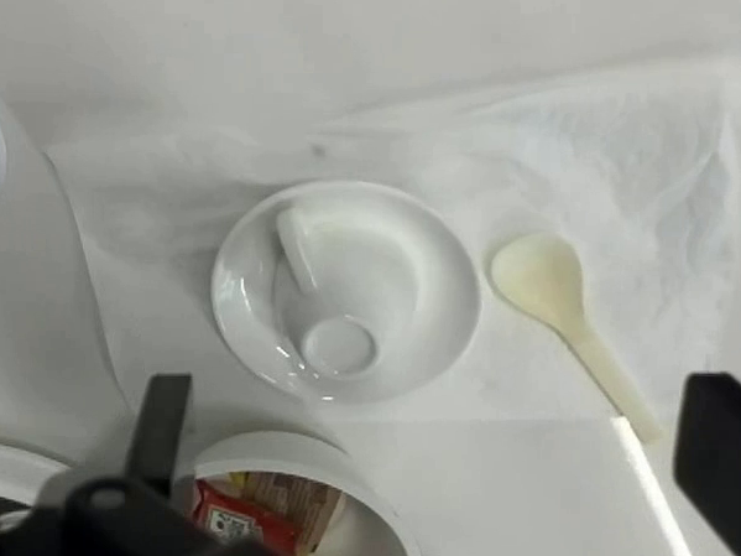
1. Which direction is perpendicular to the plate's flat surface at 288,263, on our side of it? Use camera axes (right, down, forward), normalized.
[-0.02, 0.52, -0.85]
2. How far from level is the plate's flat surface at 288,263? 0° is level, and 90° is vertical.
2 degrees.
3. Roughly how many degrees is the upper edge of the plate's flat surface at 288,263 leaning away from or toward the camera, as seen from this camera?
Toward by 30 degrees.
